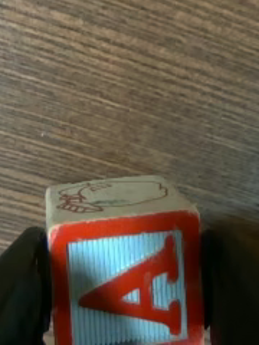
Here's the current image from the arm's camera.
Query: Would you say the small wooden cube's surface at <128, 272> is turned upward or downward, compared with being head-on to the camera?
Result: down
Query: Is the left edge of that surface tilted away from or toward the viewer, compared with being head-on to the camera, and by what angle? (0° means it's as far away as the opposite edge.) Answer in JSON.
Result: {"direction": "toward", "degrees": 8}
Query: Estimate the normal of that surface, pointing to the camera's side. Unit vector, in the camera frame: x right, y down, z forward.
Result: [0.14, 0.16, -0.98]
